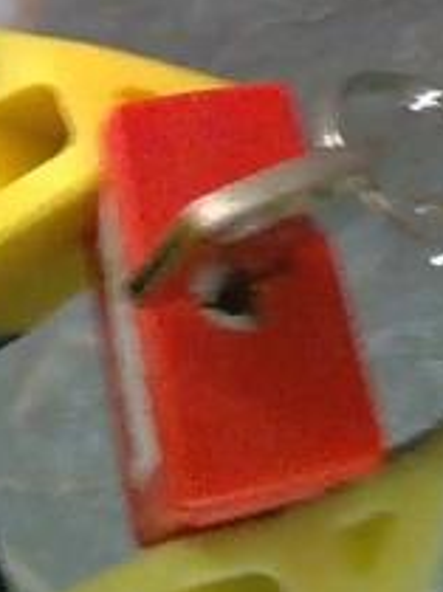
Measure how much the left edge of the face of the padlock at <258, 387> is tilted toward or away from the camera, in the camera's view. toward by 6°
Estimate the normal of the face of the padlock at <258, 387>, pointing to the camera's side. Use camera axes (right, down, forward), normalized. x=0.08, y=-0.04, z=-1.00
